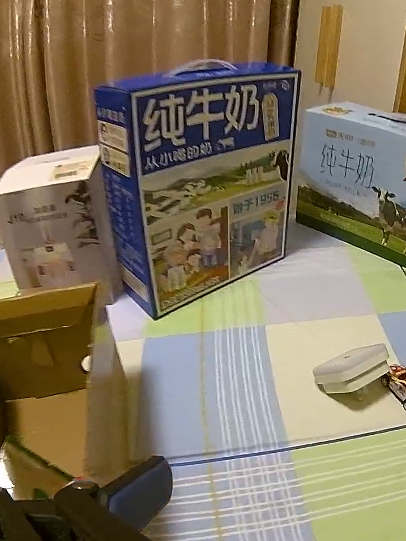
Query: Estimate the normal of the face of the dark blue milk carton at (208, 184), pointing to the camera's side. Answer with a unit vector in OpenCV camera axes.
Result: (0.57, 0.41, -0.71)
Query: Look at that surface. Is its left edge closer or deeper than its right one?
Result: Closer.
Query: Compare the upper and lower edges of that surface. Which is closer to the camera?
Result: The upper edge.
